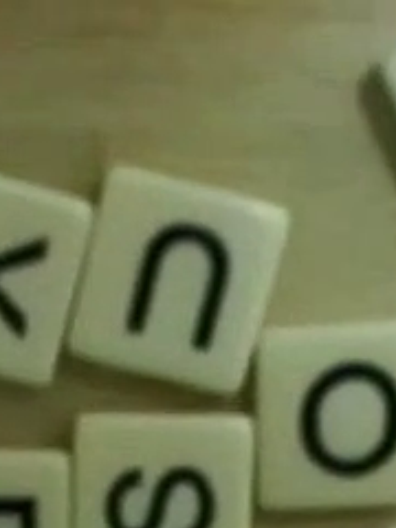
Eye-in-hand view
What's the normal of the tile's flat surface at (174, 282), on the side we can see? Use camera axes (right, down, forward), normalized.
[0.09, 0.05, -0.99]

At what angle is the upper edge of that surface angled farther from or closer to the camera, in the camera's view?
4 deg closer

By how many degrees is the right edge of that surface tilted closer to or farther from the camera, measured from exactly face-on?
5 deg farther

